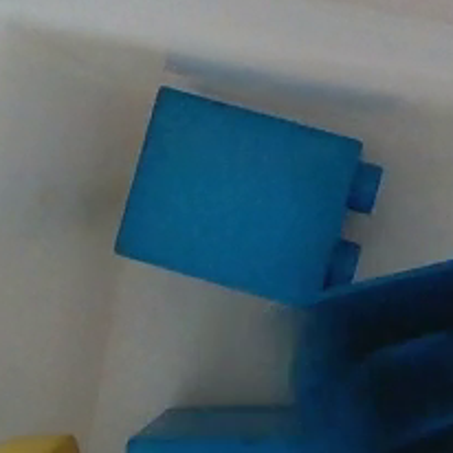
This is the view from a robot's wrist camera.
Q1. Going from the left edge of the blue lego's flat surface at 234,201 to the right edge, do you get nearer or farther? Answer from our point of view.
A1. Nearer.

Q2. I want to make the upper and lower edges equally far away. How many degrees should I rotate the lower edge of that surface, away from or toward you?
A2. Turn it 3 degrees toward me.

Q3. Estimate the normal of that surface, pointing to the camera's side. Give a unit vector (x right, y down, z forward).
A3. x=-0.16, y=0.08, z=-0.98

